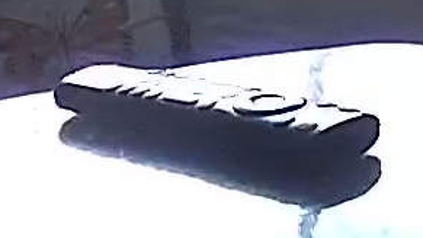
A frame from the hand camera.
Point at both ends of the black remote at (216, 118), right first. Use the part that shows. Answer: (378, 142) and (53, 99)
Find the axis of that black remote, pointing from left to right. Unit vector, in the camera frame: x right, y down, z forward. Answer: x=0.74, y=0.11, z=-0.67
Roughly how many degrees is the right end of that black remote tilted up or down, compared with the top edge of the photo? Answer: Down by 8 degrees
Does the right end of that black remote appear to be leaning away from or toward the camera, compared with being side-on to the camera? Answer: Toward the camera
